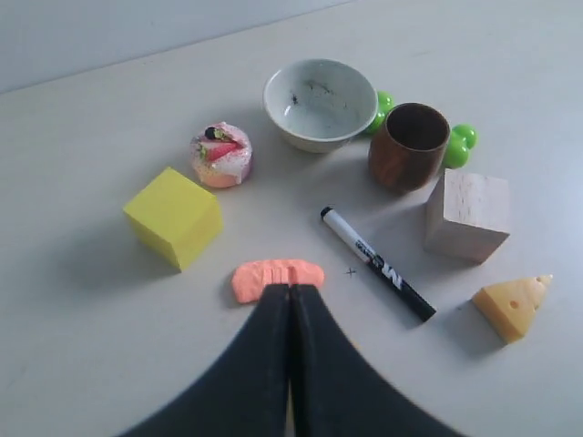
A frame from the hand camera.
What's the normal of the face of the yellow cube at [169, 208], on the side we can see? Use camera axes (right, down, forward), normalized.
x=0.06, y=-0.51, z=-0.86
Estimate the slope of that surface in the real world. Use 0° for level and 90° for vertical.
1 deg
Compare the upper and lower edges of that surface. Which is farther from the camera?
the upper edge
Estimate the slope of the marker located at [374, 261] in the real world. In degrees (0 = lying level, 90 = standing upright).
0 deg
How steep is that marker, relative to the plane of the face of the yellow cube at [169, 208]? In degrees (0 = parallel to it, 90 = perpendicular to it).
0 deg
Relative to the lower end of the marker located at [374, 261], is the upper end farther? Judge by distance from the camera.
yep
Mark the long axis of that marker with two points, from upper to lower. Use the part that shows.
[323, 209] and [430, 317]
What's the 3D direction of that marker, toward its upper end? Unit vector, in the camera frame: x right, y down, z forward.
x=-0.64, y=-0.68, z=0.36
